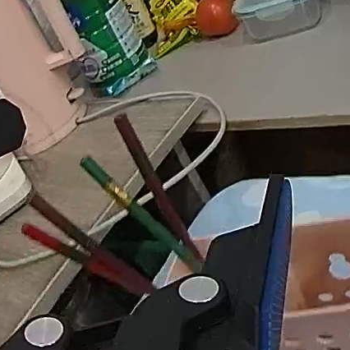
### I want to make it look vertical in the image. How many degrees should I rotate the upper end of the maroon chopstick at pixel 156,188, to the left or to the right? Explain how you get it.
Ends: upper 118,114; lower 197,260
Result: Turn it 28° right

